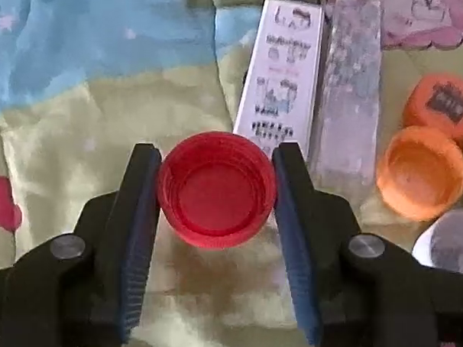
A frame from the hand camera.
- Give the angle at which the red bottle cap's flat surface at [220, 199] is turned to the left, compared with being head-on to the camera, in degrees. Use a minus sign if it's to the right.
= -7
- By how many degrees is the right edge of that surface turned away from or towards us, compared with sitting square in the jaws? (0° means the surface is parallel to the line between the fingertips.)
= 6 deg away
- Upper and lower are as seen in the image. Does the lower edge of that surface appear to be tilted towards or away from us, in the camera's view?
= Towards
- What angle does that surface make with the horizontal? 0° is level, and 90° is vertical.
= 14 deg
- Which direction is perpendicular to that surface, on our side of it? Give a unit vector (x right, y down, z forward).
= (0.14, -0.23, -0.96)
